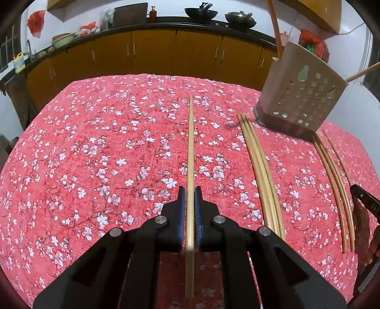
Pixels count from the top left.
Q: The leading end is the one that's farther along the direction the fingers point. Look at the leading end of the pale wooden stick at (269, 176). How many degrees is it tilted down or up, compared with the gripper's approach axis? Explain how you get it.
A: Ends: upper (245, 114); lower (283, 241)
Axis, lower to upper (right, down, forward): [0.01, -0.78, 0.63]
Fingers: [-0.01, -0.27, 0.96]
Result: 35° up
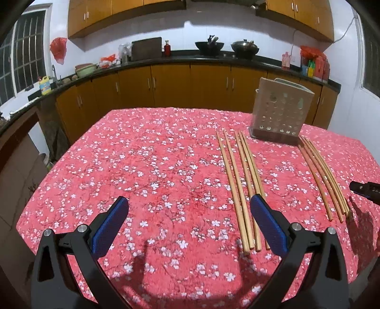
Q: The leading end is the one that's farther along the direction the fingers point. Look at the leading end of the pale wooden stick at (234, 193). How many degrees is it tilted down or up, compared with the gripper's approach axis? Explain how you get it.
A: Ends: upper (216, 131); lower (247, 254)
Axis, lower to upper (right, down, forward): [-0.01, -0.63, 0.78]
Fingers: [-0.01, -0.27, 0.96]
Result: 23° up
